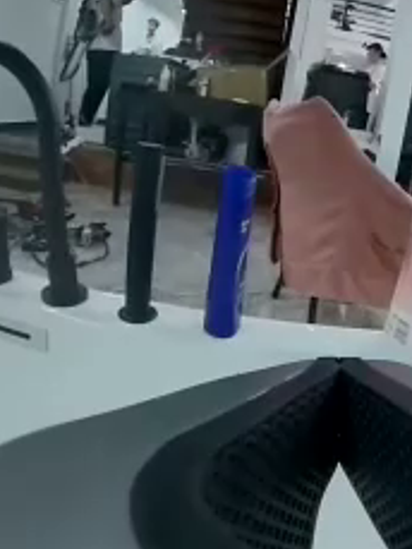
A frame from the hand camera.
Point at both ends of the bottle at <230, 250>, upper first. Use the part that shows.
<242, 166> and <220, 337>
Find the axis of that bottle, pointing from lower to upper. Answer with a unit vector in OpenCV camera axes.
x=0.09, y=-0.91, z=-0.41
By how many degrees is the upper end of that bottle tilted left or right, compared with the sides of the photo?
right by 7 degrees
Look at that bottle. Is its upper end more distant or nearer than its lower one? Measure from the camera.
nearer
